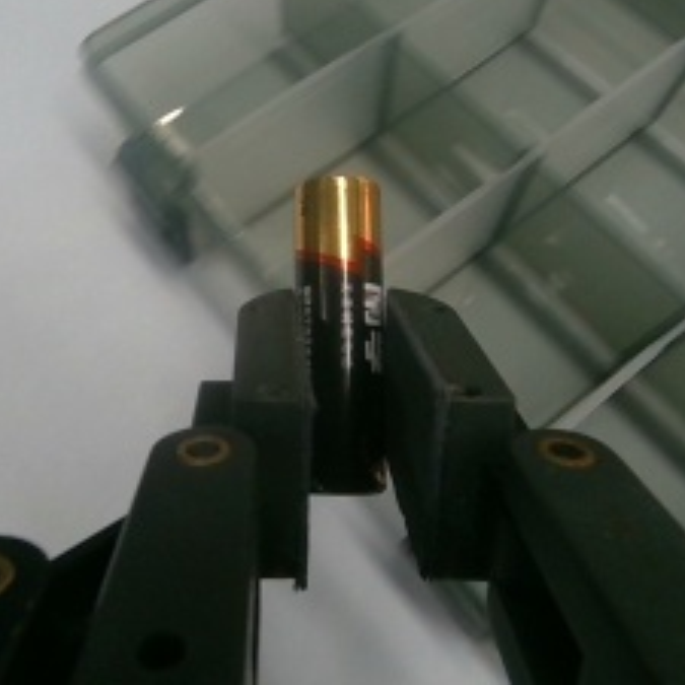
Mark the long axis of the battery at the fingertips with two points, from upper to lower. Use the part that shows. (338, 176) and (350, 492)
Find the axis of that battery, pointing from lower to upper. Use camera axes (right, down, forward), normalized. [-0.04, -0.99, 0.10]
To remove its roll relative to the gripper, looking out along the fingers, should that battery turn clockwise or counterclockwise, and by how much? turn it clockwise by 2 degrees
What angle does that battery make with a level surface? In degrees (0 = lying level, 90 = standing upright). 13 degrees
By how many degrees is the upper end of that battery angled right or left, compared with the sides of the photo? left by 2 degrees
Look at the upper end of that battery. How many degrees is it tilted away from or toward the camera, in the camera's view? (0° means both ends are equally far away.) away from the camera by 7 degrees
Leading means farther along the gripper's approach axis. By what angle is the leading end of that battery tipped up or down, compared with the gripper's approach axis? up by 64 degrees
